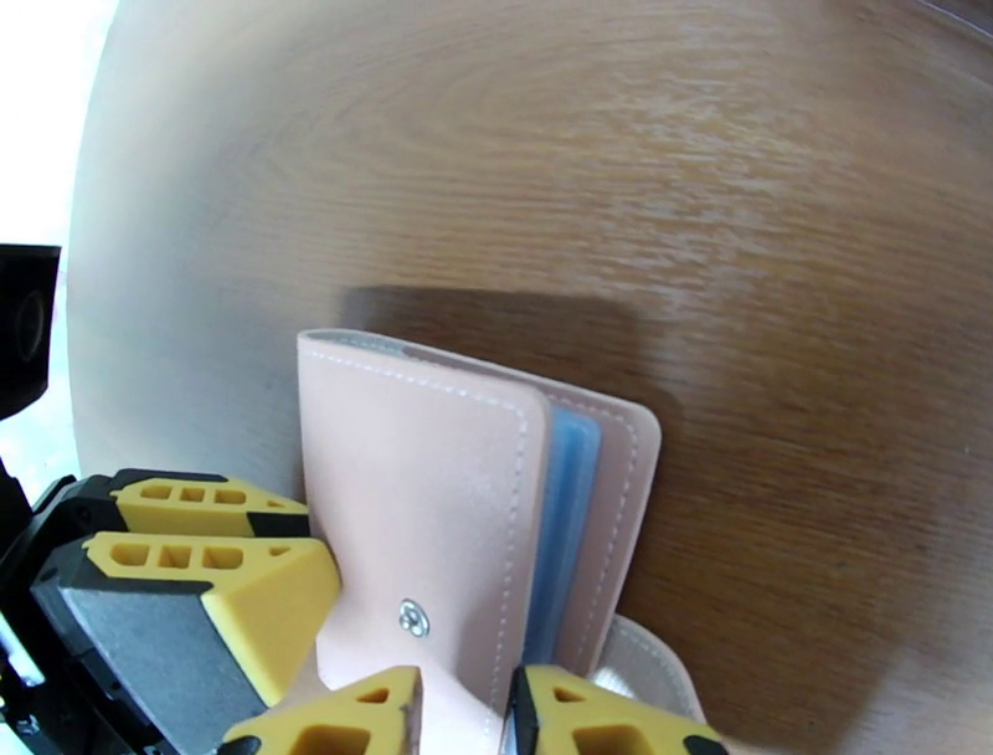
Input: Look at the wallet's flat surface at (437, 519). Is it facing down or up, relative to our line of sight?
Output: down
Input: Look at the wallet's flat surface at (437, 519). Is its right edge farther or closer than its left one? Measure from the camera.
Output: closer
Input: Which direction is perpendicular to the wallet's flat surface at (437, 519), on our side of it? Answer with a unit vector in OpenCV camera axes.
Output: x=-0.58, y=0.12, z=-0.80
